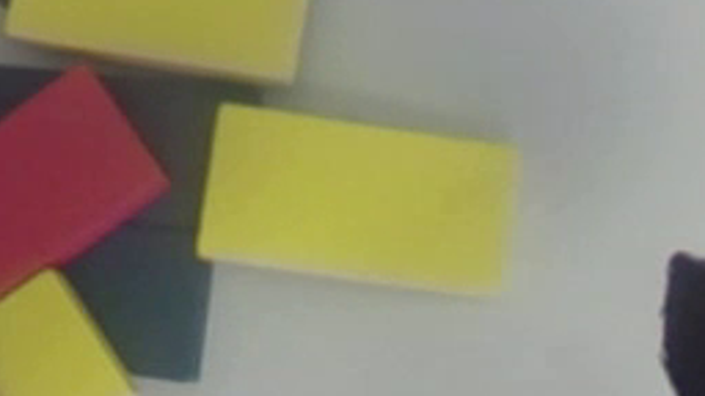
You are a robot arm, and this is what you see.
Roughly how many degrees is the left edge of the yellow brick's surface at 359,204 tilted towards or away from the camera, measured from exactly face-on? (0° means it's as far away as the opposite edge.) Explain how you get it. Normal (right, down, forward): [0.02, -0.16, -0.99]
Result: towards by 1°
